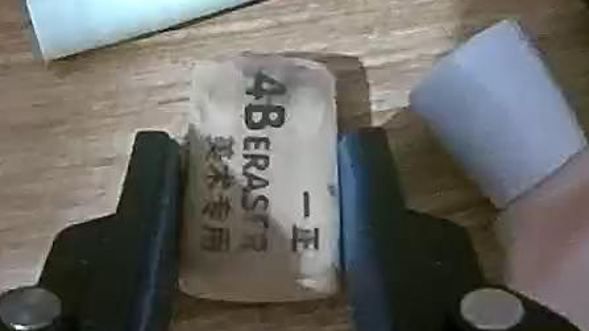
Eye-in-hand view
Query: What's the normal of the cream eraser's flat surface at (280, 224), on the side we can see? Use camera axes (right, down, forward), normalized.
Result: [0.06, -0.37, -0.93]
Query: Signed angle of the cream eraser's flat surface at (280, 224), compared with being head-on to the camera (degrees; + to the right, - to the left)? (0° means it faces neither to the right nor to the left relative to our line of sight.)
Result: 3
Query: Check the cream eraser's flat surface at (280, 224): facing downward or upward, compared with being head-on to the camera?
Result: Upward.
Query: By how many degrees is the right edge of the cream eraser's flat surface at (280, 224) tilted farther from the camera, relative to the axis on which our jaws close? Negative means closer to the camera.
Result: 0
